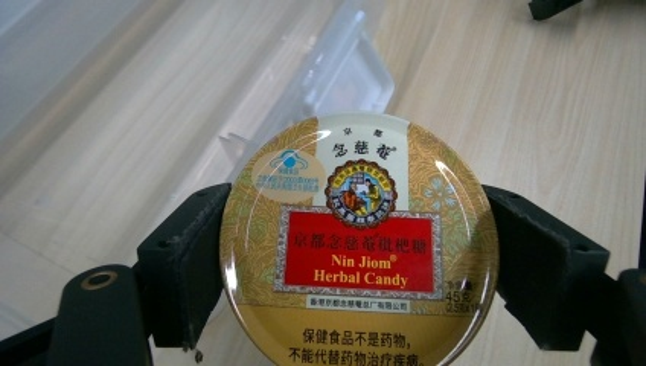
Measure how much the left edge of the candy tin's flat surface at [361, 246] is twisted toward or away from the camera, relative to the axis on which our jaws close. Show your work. Normal (right, down, forward): [-0.01, -0.22, -0.97]
Line between the fingertips: [1.00, 0.00, 0.00]
Result: 0 deg
